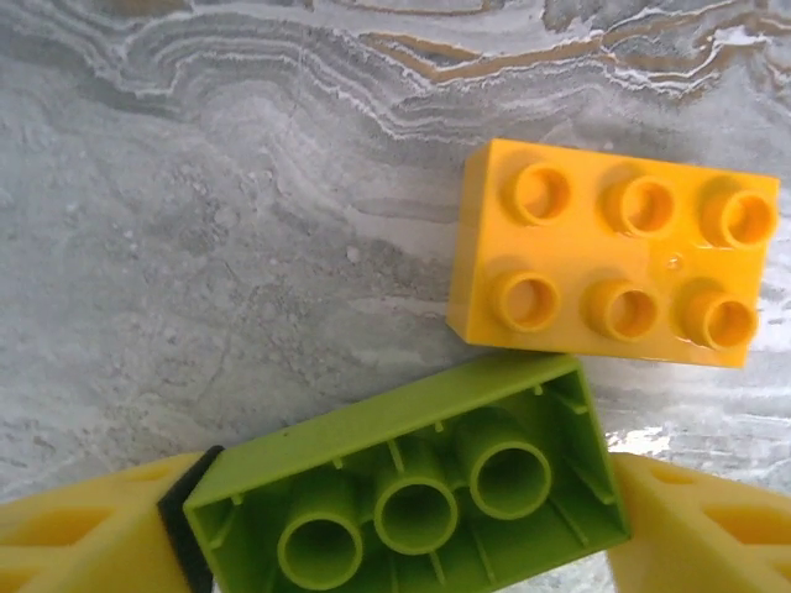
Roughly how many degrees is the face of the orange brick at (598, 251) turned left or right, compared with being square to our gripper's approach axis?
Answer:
4 degrees right
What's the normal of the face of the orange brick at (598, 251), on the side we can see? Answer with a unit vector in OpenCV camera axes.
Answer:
[0.04, 0.11, -0.99]
